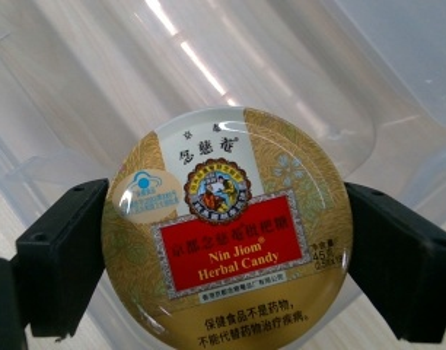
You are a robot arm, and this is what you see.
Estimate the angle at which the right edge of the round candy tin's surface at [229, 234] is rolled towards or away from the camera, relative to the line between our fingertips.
0 deg
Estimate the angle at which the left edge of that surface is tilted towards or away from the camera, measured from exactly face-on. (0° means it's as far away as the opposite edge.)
Towards by 8 deg
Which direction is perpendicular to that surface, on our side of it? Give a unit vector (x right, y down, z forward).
x=0.11, y=-0.04, z=-0.99
